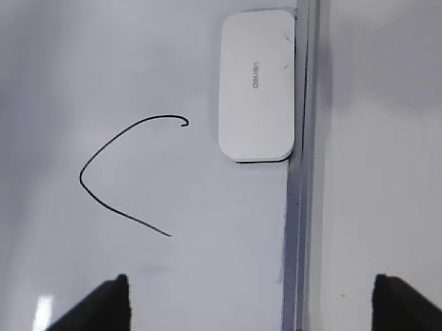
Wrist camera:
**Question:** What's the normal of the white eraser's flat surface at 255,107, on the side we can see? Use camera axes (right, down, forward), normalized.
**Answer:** (-0.23, -0.26, -0.94)

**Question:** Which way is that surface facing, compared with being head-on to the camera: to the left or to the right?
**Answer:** left

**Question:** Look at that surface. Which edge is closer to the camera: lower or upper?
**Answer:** lower

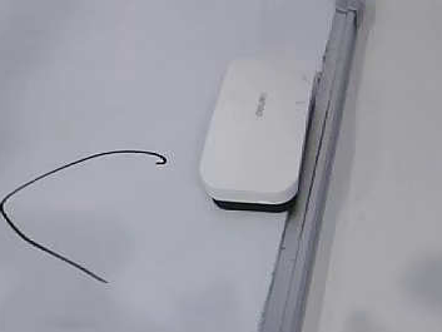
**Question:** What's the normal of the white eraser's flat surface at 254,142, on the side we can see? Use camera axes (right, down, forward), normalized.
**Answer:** (-0.15, -0.67, -0.73)

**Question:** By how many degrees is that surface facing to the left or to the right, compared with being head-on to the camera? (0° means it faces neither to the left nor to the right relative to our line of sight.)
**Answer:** 9° left

